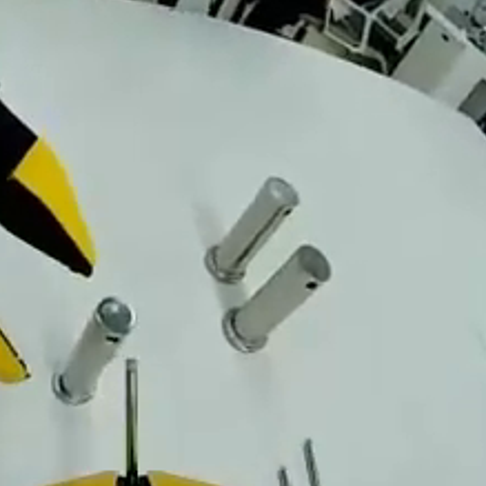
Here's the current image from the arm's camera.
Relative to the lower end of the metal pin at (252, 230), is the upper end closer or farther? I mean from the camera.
closer
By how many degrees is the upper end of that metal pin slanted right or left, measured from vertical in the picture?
right by 39 degrees
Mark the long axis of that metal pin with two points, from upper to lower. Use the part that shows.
(288, 183) and (214, 277)
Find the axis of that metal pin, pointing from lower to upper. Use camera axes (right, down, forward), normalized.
x=0.50, y=-0.61, z=-0.62
